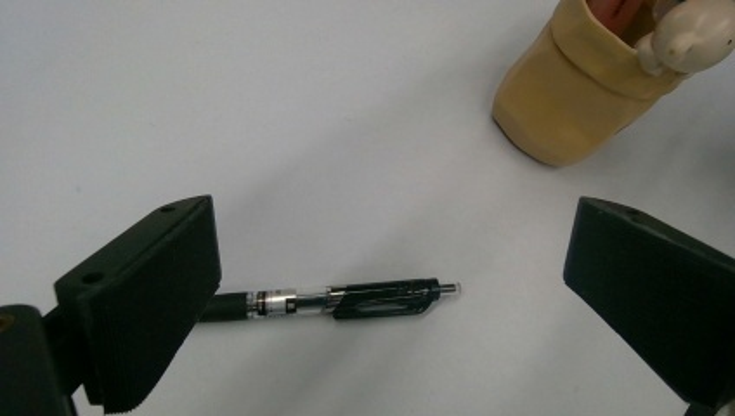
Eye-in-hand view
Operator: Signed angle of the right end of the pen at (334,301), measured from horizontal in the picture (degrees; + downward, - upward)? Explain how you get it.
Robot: Ends: right (461,294); left (200,309)
Result: -3
